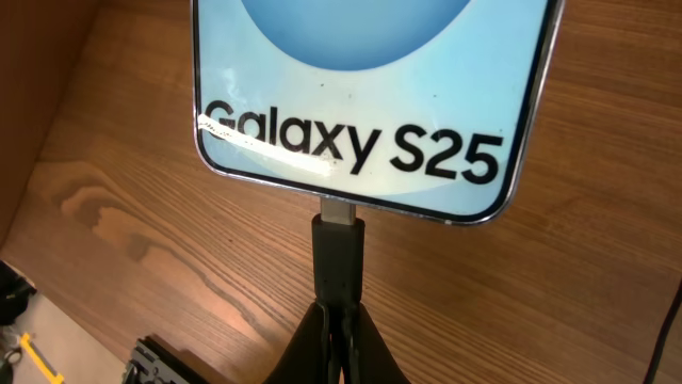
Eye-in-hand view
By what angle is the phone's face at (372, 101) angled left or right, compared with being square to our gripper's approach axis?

21 deg left.

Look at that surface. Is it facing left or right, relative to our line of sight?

Left.

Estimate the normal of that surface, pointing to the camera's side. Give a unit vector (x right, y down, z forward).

[-0.35, 0.23, -0.91]

